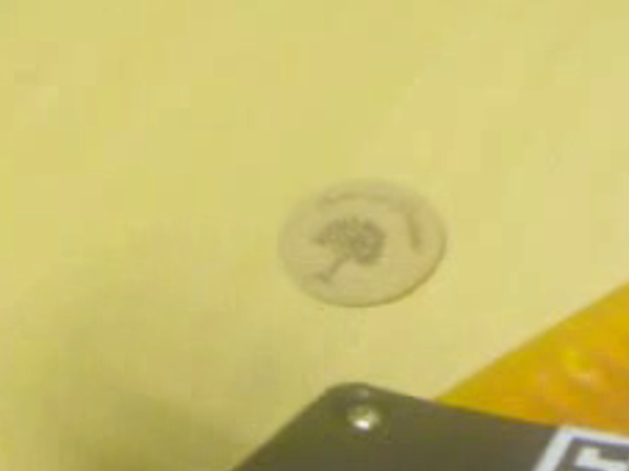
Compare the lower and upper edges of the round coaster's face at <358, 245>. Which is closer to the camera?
the lower edge
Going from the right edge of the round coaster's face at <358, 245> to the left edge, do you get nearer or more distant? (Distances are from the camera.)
more distant
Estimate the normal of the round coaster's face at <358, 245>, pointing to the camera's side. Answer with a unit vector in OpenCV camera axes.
(-0.34, -0.59, -0.73)
